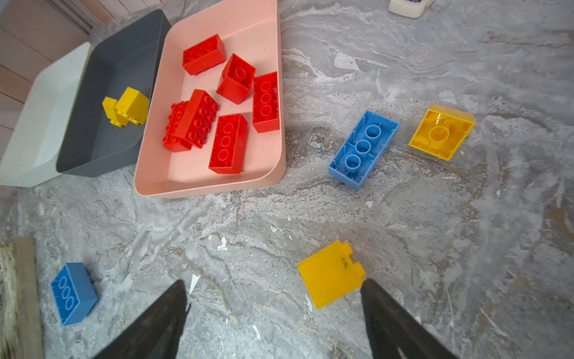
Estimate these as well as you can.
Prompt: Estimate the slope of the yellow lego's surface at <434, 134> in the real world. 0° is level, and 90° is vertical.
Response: 42°

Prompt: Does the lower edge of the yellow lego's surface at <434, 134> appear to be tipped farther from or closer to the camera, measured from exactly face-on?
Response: Farther

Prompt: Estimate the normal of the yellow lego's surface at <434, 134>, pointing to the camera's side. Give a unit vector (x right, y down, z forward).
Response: [-0.60, 0.30, -0.74]

